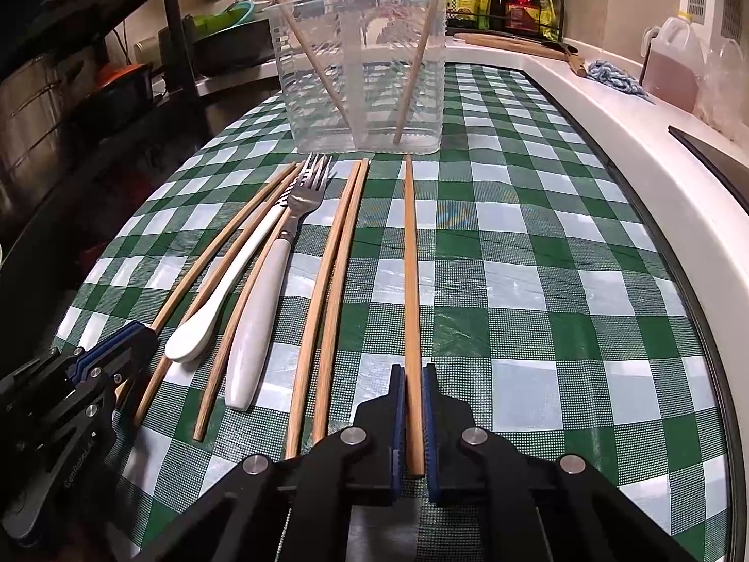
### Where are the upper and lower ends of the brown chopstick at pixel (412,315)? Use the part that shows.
(407,153) and (416,476)

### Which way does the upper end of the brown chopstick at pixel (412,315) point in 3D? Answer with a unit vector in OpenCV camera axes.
x=0.06, y=-0.73, z=0.69

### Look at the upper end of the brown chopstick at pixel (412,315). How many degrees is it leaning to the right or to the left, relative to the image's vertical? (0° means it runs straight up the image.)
2 degrees left

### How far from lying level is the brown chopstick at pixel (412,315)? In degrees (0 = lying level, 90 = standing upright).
2 degrees

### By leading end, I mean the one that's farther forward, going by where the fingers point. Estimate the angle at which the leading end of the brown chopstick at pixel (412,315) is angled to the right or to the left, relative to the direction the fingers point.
1 degree left

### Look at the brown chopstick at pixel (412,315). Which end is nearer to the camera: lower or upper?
Lower

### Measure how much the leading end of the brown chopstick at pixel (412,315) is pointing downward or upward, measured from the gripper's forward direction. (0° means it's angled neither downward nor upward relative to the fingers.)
35 degrees up

